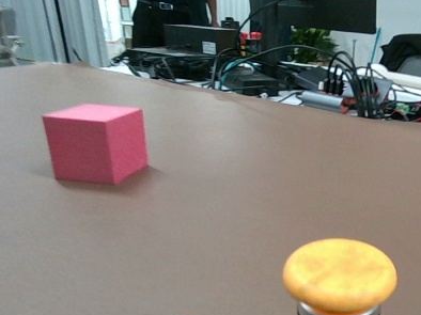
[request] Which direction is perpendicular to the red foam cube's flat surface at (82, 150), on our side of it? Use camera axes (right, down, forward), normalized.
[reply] [-0.36, 0.32, -0.88]
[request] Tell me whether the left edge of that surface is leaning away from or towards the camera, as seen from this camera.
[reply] away
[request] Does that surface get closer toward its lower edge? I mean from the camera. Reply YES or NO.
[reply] NO
